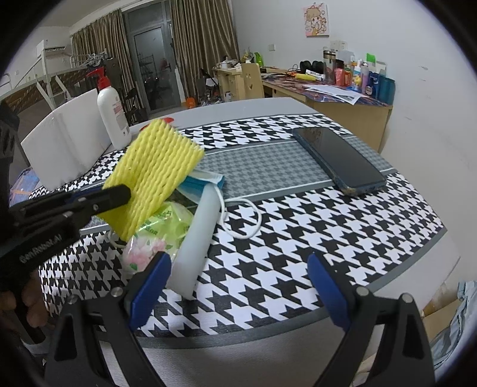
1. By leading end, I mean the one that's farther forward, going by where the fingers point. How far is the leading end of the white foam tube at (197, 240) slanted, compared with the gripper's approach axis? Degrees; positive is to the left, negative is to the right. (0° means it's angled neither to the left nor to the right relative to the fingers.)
-12
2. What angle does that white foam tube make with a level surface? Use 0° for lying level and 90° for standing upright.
2°
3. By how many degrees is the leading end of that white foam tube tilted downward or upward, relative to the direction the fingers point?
up by 34°
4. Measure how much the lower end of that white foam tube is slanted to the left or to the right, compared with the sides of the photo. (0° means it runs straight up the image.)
left by 19°
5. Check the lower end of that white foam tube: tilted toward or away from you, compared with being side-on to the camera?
toward
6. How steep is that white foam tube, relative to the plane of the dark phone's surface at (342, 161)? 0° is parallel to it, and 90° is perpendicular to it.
2°
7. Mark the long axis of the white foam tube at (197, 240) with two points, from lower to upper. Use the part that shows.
(179, 296) and (217, 185)
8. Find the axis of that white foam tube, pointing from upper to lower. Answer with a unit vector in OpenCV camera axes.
x=-0.18, y=0.71, z=-0.68
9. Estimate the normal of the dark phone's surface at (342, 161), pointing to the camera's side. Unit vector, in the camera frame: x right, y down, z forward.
x=-0.09, y=-0.73, z=-0.68
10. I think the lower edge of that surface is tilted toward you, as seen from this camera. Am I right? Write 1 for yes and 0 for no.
1
